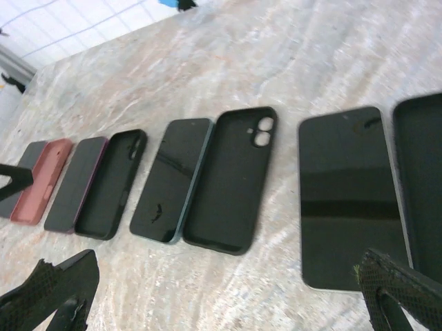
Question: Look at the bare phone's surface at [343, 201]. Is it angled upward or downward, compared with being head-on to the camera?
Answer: upward

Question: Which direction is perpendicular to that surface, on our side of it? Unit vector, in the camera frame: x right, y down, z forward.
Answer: (-0.48, -0.42, -0.77)

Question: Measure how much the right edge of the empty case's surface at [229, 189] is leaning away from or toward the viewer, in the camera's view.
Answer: toward the viewer by 27°

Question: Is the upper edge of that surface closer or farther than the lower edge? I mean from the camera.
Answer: farther

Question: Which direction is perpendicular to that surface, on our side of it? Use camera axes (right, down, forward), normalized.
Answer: (-0.45, -0.42, -0.78)

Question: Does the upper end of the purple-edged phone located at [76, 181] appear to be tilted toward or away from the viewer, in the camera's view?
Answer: away from the viewer

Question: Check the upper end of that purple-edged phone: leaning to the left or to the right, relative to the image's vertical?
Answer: to the right

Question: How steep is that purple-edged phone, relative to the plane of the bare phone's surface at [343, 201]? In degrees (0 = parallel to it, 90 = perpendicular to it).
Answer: 1°

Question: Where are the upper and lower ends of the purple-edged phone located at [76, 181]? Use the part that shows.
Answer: [96, 133] and [55, 232]

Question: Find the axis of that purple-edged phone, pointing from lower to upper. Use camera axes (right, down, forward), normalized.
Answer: (0.21, -0.91, 0.36)

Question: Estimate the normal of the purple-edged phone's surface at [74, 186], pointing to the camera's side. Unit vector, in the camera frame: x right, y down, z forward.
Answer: (-0.49, -0.41, -0.77)

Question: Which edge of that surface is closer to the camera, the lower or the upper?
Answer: the lower edge

